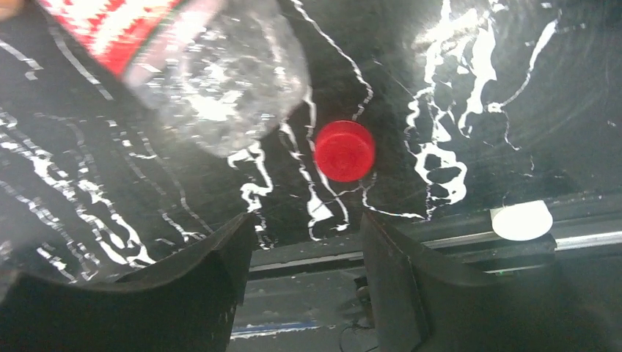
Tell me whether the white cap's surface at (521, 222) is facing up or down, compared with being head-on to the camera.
down
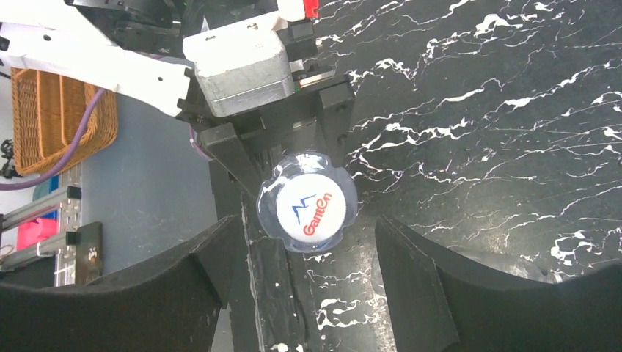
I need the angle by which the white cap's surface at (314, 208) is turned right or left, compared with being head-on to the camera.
right by 1°
